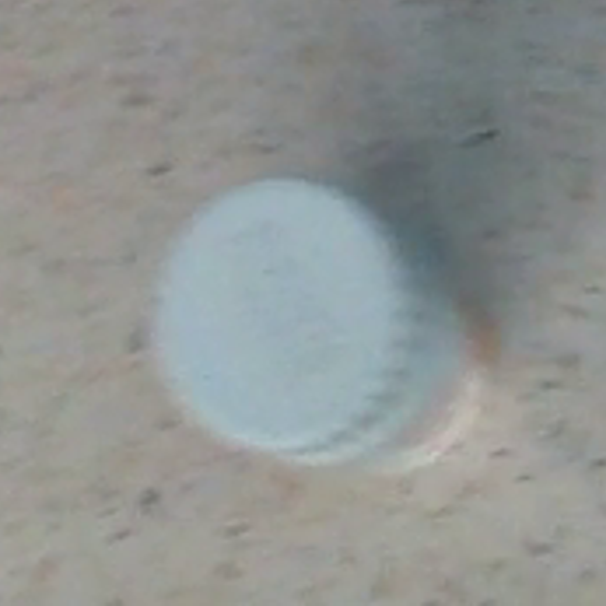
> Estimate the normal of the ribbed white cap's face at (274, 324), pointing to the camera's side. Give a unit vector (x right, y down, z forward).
[-0.26, -0.14, -0.95]
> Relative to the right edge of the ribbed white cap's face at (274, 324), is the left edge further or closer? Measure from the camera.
further
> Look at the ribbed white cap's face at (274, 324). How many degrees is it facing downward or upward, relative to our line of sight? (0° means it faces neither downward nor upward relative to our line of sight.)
up by 8°
